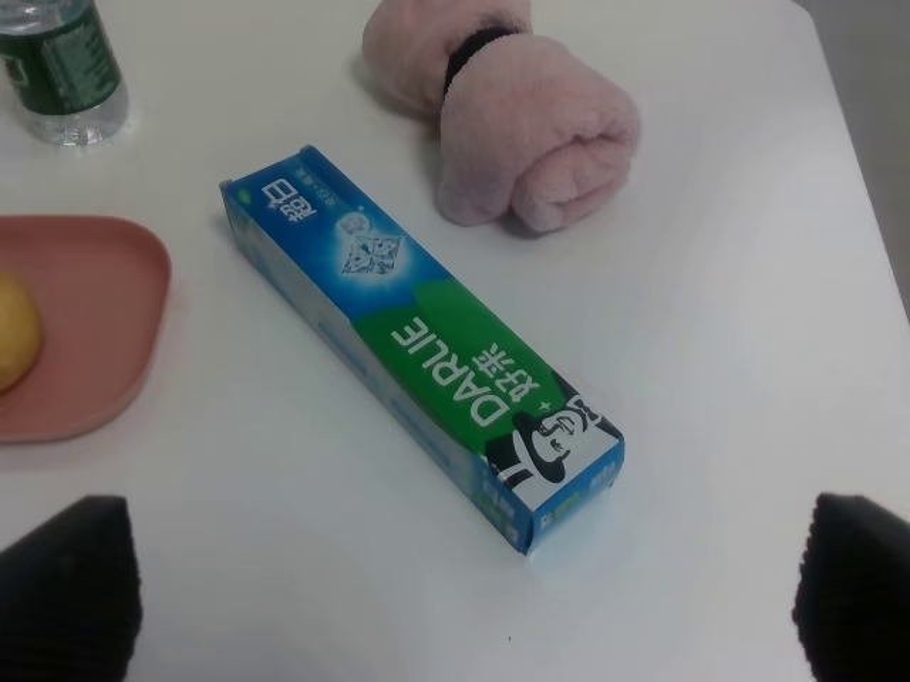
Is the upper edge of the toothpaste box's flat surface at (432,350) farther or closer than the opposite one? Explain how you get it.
Normal (right, down, forward): [0.04, -0.58, -0.82]
Result: farther

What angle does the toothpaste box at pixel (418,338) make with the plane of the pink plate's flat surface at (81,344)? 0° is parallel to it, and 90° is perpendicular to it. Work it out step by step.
Ends: lower (587,510); upper (245,161)
Axis, upper to lower (right, down, forward): [0.64, 0.64, -0.42]
Other normal: [0.04, -0.57, -0.82]
Result: 0°

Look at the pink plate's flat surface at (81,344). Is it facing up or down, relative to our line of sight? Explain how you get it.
Normal (right, down, forward): [0.04, -0.57, -0.82]
Result: up

